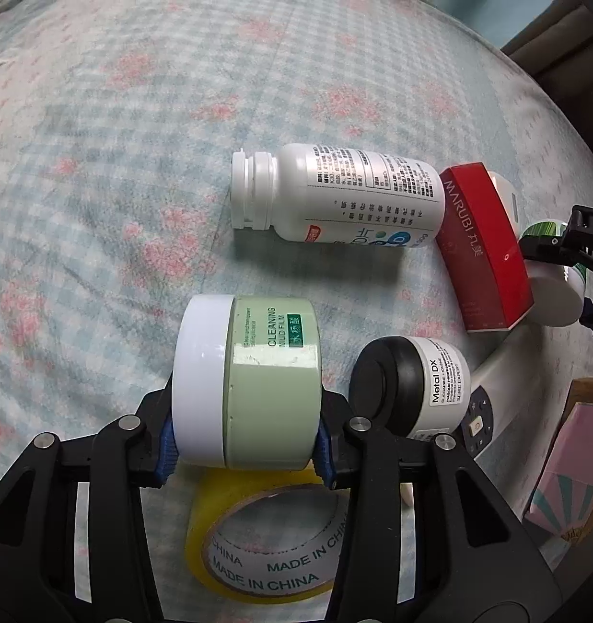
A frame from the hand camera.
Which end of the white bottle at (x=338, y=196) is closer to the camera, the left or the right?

Left.

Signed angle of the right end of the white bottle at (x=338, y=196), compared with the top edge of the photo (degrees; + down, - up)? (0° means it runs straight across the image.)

5

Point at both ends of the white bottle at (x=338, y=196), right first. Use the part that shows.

(x=444, y=209) and (x=230, y=192)

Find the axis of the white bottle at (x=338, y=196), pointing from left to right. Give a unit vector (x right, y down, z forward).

x=0.99, y=0.02, z=0.13

